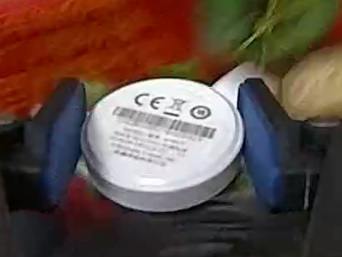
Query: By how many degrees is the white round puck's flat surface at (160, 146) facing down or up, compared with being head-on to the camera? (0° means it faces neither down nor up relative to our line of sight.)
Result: 35° up
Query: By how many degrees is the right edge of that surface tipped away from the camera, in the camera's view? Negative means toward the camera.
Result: -7
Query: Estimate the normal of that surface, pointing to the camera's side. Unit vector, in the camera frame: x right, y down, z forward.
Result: x=-0.09, y=-0.59, z=-0.81
